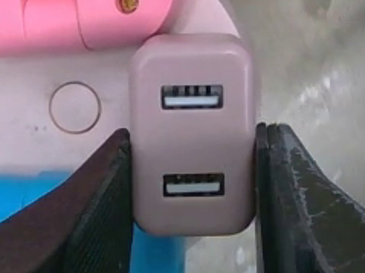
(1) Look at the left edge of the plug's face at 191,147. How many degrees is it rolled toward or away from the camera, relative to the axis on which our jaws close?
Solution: 0 degrees
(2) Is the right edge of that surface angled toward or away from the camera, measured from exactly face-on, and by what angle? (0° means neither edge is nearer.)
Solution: toward the camera by 4 degrees
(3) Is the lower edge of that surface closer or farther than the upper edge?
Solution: farther
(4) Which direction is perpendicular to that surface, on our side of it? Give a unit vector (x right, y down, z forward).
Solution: [-0.08, 0.21, -0.97]
